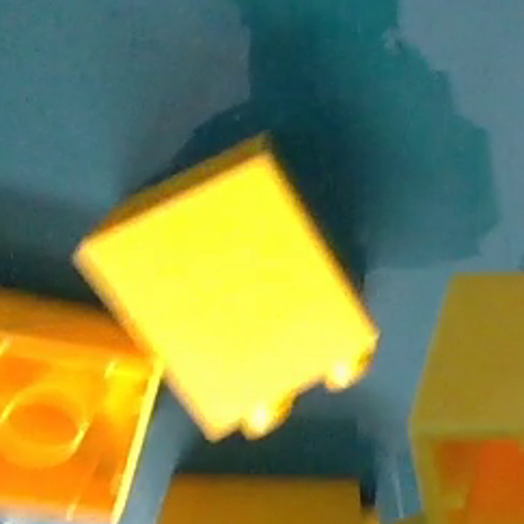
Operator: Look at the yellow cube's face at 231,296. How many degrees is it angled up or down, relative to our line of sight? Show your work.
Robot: Normal (right, down, forward): x=-0.05, y=0.26, z=-0.97
Result: Down by 17 deg.
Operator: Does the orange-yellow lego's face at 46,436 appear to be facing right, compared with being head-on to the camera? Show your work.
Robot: Normal (right, down, forward): x=-0.07, y=0.23, z=-0.97
Result: No.
